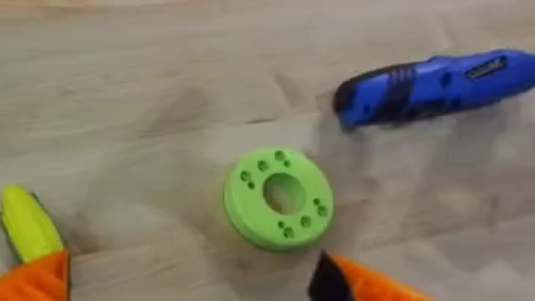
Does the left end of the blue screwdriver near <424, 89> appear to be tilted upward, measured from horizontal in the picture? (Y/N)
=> N
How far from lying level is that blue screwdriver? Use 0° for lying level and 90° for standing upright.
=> 10°.
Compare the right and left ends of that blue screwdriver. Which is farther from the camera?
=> The right end.
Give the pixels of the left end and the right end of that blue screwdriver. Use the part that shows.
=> <333, 103> and <534, 72>
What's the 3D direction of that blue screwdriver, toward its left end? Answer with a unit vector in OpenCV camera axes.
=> (-0.91, 0.11, -0.40)
